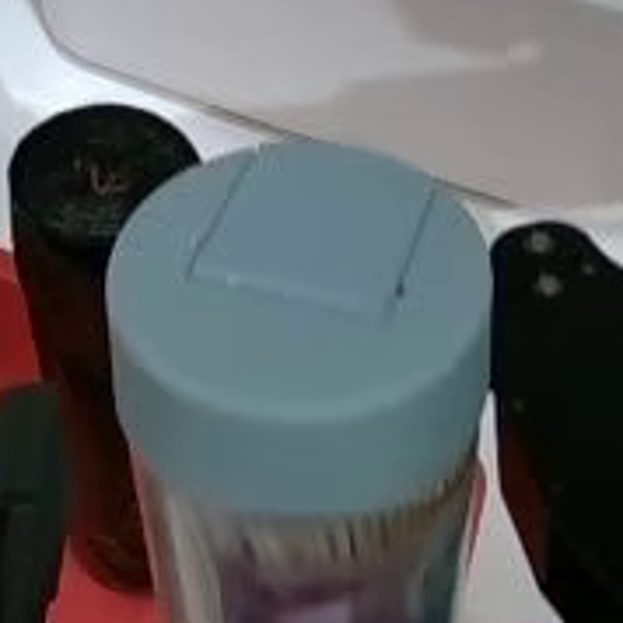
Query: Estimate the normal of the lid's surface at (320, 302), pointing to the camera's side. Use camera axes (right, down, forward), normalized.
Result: x=-0.04, y=-0.66, z=-0.75
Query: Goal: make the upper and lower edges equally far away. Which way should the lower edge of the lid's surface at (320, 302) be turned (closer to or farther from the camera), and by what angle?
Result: Turn it 42 degrees farther from the camera
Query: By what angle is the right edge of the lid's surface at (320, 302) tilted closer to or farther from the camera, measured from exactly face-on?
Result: 3 degrees closer to the camera
